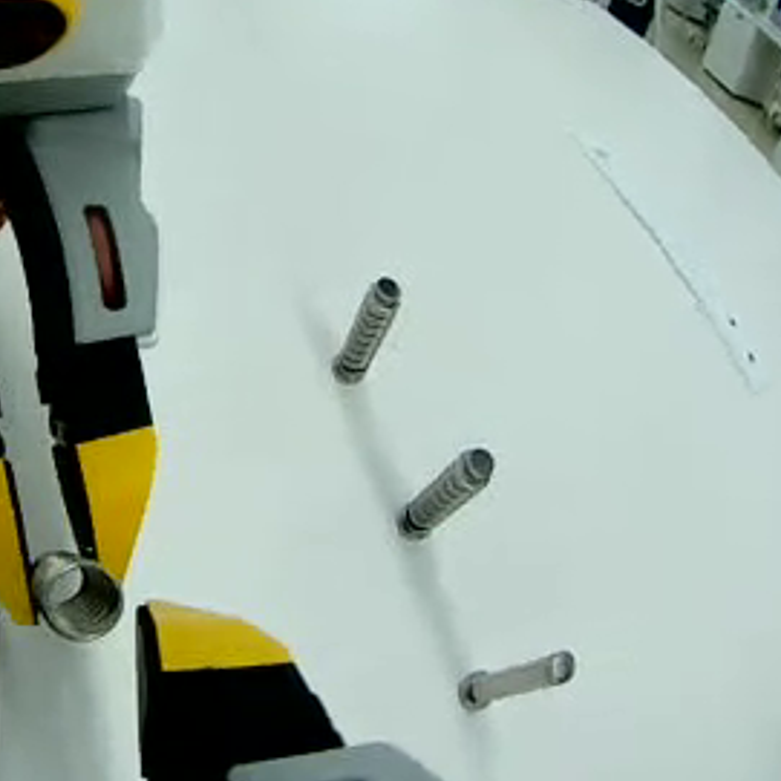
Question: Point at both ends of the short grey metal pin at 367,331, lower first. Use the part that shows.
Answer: 341,383 and 392,279

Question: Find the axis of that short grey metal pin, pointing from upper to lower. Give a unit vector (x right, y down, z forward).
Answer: x=-0.35, y=0.54, z=0.76

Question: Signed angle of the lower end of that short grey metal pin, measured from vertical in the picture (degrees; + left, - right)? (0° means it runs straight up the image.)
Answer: 26

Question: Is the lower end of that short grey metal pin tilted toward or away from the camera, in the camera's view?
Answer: away

